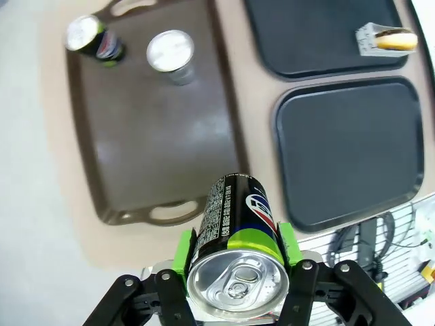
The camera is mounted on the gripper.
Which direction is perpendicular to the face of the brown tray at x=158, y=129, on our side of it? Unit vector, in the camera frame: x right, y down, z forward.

x=-0.01, y=0.17, z=-0.99

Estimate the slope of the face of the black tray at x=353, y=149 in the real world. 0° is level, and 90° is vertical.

0 degrees

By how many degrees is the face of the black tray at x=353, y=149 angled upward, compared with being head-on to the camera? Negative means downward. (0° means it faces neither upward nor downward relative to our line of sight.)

-9

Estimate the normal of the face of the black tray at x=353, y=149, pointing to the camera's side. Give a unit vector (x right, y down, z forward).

x=-0.01, y=0.18, z=-0.98

